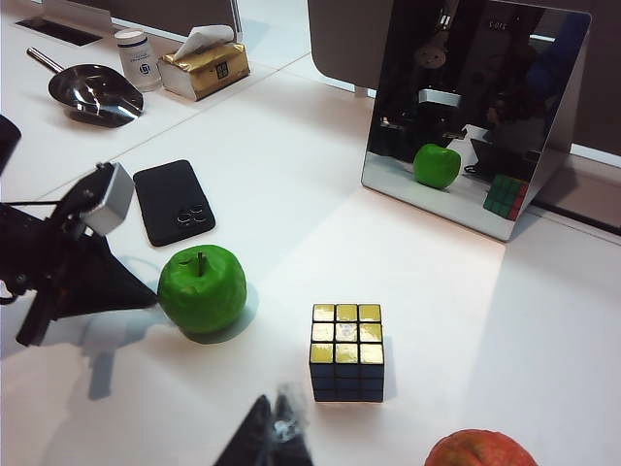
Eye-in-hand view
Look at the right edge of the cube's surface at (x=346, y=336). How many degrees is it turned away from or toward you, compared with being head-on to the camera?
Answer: 0 deg.
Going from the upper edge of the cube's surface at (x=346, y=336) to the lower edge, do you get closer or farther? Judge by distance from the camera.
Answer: Closer.
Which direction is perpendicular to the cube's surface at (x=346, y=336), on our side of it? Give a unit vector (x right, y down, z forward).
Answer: [-0.07, -0.73, -0.68]
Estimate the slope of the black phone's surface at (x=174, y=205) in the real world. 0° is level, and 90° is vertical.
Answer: 1 deg.
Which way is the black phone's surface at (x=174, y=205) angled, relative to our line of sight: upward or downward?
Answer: Up.
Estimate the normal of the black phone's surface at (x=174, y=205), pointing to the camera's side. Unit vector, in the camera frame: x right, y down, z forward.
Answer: [-0.08, -0.73, -0.68]
